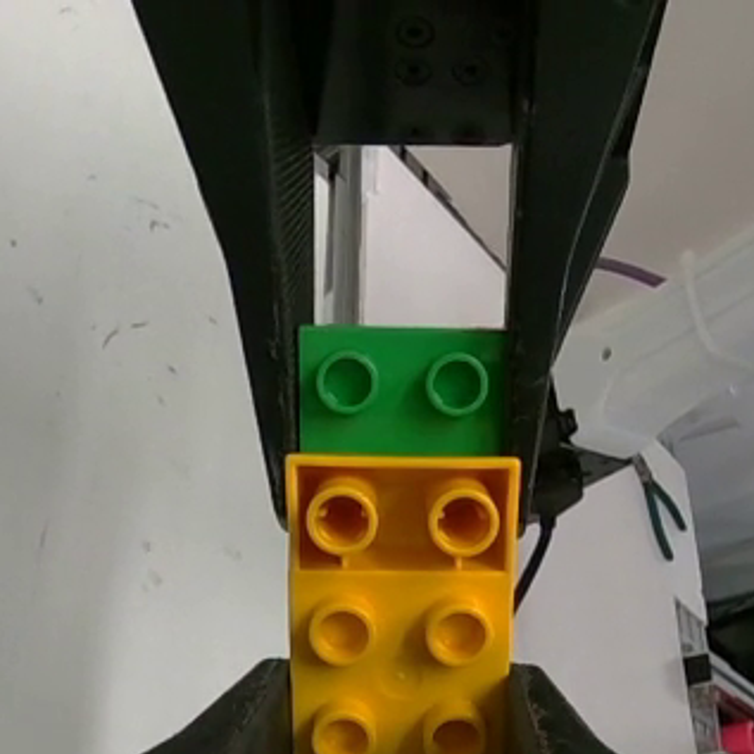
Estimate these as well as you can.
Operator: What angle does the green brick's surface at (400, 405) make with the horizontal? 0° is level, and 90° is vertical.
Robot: 56°
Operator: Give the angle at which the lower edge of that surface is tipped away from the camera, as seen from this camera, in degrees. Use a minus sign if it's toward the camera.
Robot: -4
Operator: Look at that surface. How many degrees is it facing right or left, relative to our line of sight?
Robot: right by 2°
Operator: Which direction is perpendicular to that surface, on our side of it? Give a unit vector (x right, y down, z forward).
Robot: [0.01, -0.10, -0.99]
